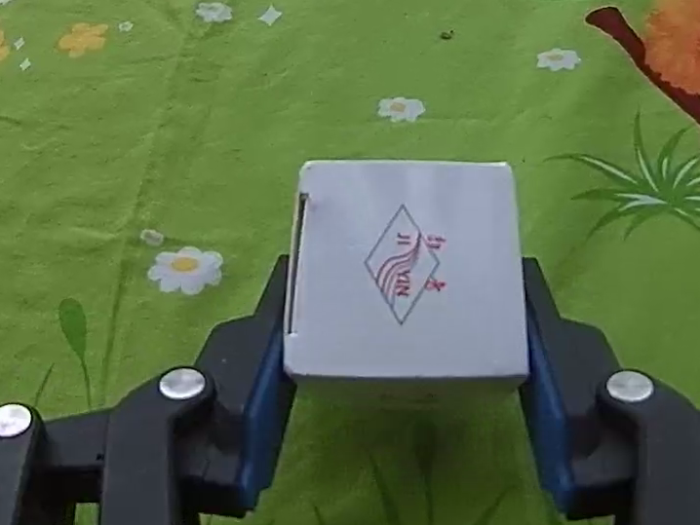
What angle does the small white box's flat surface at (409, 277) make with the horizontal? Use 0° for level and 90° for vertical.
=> 3 deg
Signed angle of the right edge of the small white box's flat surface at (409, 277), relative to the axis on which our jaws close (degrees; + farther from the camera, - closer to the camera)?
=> 1
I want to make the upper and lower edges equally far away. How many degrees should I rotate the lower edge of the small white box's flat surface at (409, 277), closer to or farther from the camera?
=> turn it farther from the camera by 20 deg
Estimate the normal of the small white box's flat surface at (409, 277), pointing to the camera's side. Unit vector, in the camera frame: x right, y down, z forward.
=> [-0.07, -0.36, -0.93]
